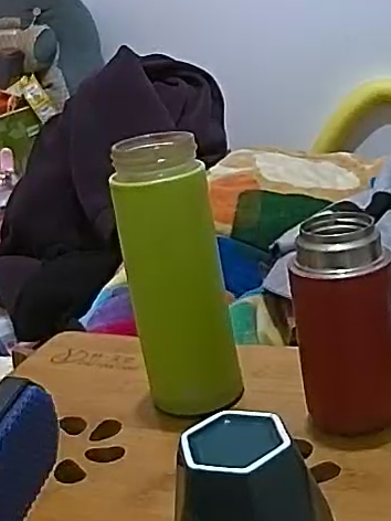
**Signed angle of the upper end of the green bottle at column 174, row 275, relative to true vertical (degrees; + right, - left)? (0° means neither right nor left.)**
-2

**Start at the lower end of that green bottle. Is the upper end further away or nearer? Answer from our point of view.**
Nearer

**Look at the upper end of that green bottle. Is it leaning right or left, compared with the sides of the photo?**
Left

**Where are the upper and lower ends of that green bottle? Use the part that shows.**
column 146, row 135 and column 206, row 414

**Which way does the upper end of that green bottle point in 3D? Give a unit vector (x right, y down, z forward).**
(-0.18, -0.93, -0.32)

